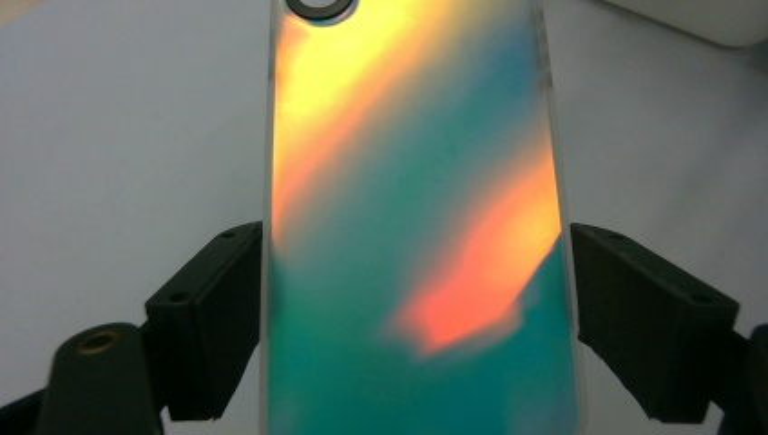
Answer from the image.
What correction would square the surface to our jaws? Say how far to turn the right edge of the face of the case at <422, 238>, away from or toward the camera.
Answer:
turn it toward the camera by 1°
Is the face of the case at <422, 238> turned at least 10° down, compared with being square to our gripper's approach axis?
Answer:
no
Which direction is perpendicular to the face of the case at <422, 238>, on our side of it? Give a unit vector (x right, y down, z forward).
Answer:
(0.02, -0.12, -0.99)
